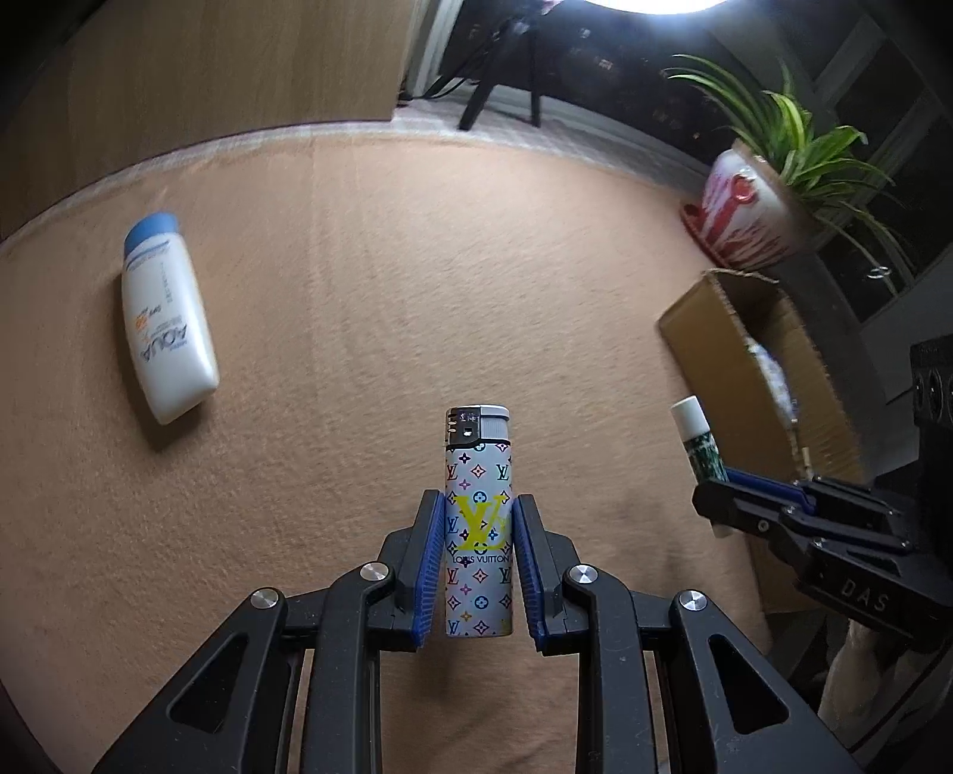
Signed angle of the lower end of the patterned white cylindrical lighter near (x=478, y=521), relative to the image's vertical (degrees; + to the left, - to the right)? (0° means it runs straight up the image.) -1
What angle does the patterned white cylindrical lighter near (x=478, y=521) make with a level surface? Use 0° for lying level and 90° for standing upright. 3 deg
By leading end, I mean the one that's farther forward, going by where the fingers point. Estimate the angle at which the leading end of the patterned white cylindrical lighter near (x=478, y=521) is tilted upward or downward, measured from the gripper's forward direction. Up by 52 deg
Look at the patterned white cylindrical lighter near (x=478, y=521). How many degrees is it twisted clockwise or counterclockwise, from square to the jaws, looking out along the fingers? CCW by 1 deg
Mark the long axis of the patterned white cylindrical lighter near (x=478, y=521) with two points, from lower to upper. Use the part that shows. (x=479, y=637) and (x=477, y=405)
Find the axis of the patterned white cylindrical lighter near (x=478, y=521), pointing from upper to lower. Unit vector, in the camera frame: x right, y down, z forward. [0.01, 0.90, -0.43]
